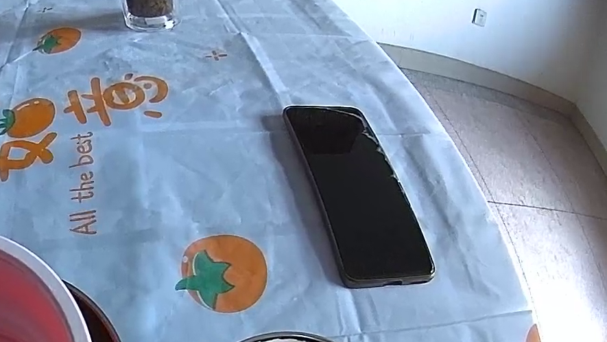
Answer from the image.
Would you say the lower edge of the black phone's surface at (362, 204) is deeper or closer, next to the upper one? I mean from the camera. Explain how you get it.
Normal (right, down, forward): x=0.20, y=-0.69, z=-0.70
Result: closer
